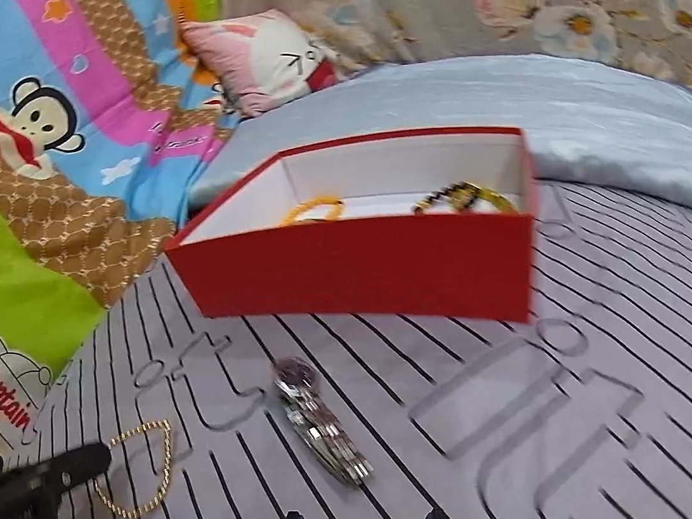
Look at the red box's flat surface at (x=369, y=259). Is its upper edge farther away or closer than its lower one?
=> Closer.
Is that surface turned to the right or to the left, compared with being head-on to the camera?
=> Left.
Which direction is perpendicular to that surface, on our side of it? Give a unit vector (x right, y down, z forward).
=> x=-0.31, y=0.58, z=-0.75
